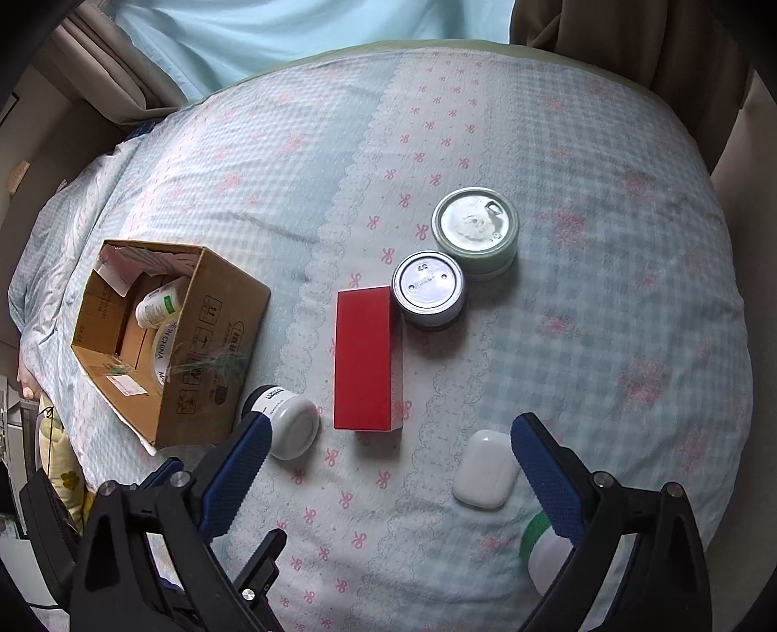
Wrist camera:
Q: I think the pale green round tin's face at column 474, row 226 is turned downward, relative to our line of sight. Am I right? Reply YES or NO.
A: NO
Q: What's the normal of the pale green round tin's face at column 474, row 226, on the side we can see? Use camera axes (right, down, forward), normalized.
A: x=-0.31, y=-0.28, z=-0.91
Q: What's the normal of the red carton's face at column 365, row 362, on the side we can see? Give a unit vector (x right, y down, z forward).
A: x=-0.25, y=-0.28, z=-0.93
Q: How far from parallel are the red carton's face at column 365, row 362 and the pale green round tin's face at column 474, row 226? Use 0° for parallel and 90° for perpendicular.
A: 4 degrees
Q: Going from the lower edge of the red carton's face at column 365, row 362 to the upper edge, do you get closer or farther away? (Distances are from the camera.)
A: farther away
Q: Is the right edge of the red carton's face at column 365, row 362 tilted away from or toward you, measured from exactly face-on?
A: toward
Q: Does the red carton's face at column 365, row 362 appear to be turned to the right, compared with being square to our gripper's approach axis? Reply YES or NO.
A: NO
